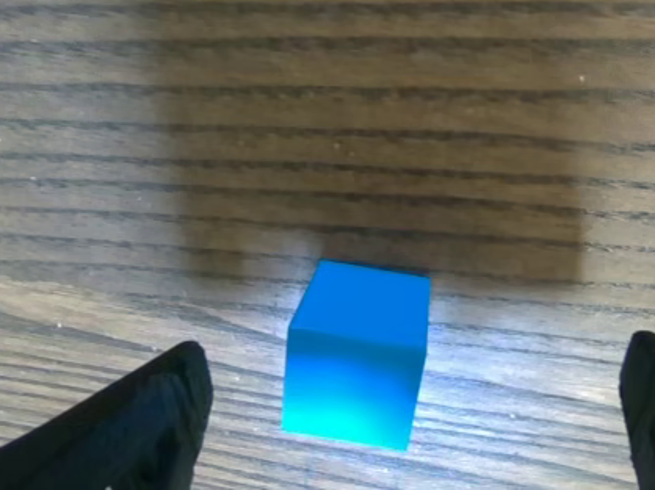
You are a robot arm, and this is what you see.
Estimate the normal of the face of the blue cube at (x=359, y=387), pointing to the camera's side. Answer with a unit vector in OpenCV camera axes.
(-0.21, 0.30, -0.93)
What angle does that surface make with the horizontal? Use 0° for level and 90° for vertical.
5°
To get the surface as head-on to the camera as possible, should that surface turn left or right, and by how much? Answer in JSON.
{"turn": "right", "degrees": 10}
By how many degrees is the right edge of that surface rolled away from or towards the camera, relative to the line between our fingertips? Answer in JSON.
{"direction": "towards", "degrees": 3}
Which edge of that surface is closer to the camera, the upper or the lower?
Upper
